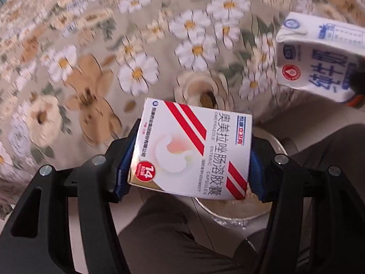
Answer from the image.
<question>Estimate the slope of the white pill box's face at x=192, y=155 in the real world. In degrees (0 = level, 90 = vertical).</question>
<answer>13°.</answer>
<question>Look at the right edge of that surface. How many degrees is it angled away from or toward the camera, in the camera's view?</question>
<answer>Away by 5°.</answer>
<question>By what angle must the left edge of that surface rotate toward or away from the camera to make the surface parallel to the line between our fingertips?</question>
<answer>Turn it away from the camera by 4°.</answer>
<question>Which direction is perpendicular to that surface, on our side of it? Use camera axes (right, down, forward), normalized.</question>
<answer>[0.04, -0.16, -0.99]</answer>
